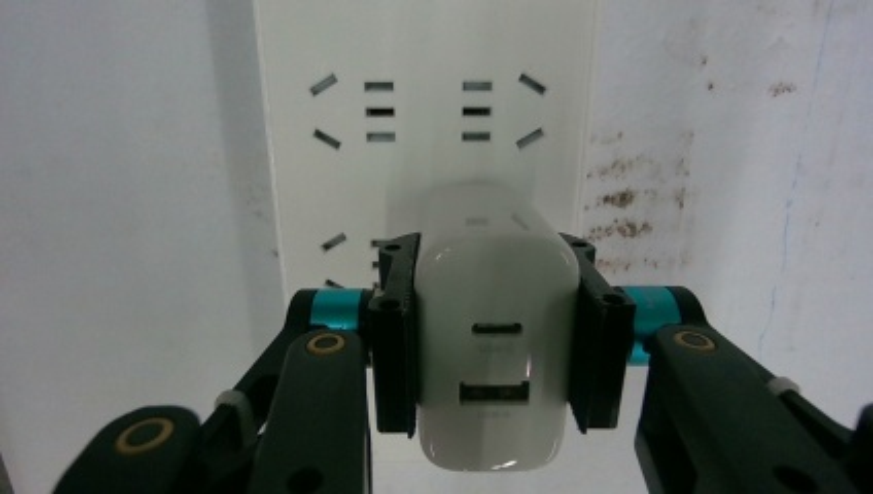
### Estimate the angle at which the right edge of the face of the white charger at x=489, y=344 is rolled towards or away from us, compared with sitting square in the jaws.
0 degrees

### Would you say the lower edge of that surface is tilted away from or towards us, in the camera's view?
away from us

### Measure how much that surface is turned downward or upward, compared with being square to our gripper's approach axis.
upward by 2 degrees

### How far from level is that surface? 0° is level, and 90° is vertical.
1 degree

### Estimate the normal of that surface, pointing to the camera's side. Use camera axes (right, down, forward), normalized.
[0.00, 0.27, -0.96]

